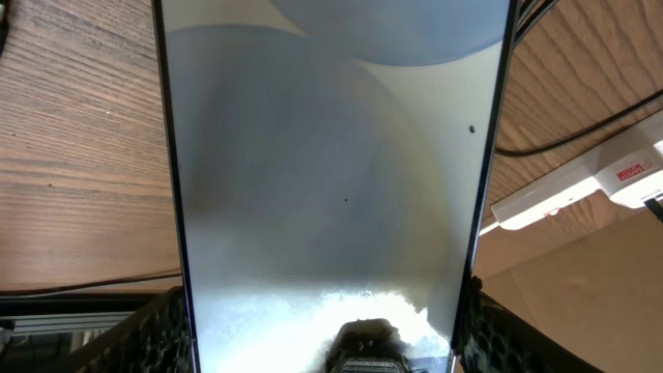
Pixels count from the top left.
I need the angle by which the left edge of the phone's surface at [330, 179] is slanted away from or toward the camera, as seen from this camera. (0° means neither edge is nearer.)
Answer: 0 deg
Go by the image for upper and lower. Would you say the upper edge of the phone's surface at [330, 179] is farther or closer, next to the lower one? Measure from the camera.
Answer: closer
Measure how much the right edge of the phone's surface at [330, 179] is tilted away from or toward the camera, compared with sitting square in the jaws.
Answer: 0 deg
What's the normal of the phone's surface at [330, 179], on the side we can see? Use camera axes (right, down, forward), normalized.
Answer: x=0.00, y=0.42, z=-0.91
